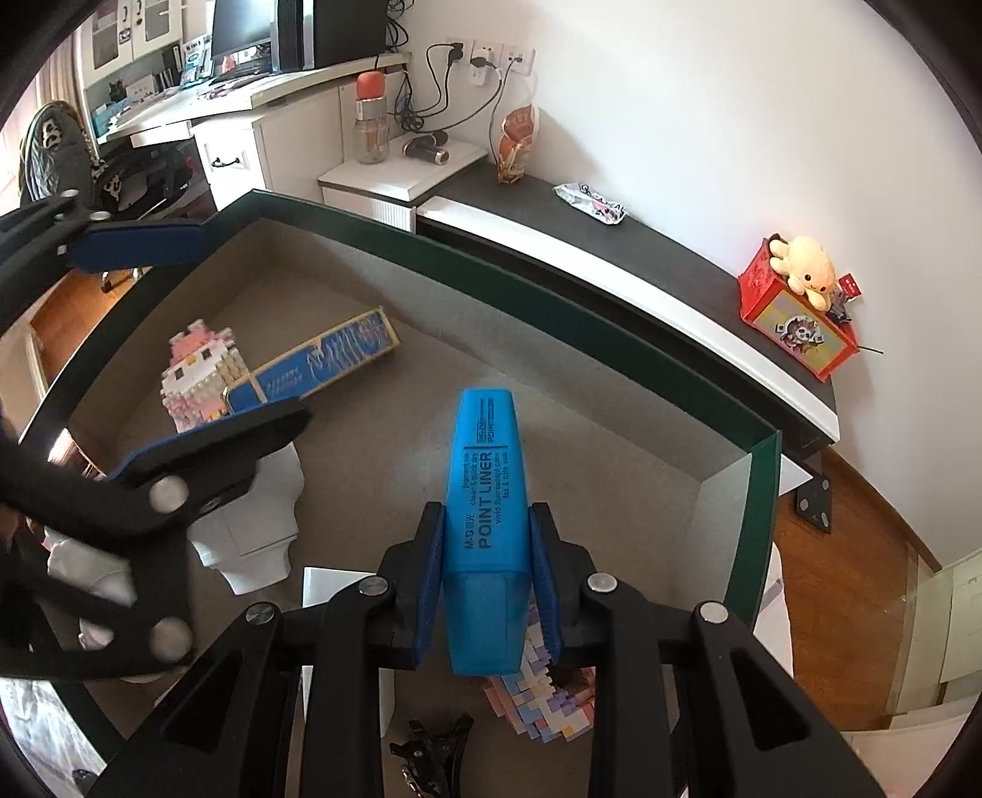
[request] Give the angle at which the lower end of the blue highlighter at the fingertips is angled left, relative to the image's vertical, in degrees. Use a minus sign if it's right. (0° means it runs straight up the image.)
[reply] 1
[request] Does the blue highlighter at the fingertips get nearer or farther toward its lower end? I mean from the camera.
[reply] Nearer
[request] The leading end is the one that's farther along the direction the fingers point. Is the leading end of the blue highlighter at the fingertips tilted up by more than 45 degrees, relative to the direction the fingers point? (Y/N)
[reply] N
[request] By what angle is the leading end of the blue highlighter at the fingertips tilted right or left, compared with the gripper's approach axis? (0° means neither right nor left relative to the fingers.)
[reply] 1 degree right
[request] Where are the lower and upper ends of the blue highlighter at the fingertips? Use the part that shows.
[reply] 487,675 and 489,389
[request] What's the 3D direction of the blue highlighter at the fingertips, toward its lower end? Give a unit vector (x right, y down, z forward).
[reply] (0.00, 0.71, -0.71)
